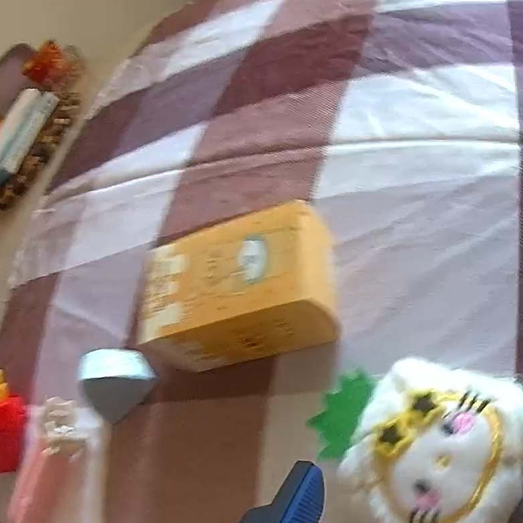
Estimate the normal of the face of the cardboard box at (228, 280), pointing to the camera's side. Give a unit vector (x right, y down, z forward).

(-0.44, -0.44, -0.79)

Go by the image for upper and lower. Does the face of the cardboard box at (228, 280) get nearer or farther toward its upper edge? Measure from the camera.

Farther

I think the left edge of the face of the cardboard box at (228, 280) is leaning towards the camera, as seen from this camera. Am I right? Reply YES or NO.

NO

